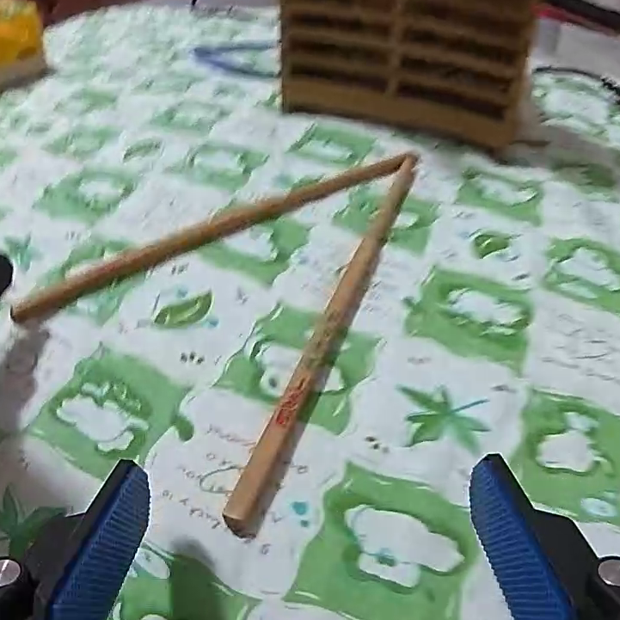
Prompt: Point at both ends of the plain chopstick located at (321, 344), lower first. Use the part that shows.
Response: (227, 530) and (414, 157)

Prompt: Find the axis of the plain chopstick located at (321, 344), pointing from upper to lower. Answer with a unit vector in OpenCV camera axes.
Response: (-0.36, 0.64, -0.68)

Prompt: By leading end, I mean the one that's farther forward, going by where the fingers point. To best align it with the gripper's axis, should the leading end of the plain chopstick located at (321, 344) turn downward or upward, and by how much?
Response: Turn it 31° down

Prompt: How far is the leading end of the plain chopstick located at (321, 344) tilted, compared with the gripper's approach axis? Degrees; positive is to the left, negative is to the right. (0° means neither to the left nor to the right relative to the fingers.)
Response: -24

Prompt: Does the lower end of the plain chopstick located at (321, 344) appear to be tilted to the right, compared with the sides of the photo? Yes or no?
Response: No

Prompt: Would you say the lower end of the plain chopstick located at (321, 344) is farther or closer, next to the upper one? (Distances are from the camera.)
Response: Closer

